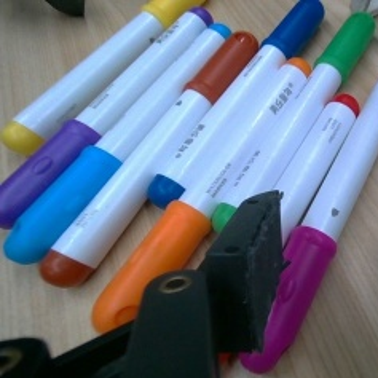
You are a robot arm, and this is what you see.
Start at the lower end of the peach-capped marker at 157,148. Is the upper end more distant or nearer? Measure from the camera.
More distant.

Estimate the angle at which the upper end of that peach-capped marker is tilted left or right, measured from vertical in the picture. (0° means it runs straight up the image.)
Right by 38 degrees.

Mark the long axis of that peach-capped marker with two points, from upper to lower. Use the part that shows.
248,31 and 52,283

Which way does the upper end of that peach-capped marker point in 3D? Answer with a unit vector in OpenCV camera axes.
x=0.52, y=-0.82, z=0.24

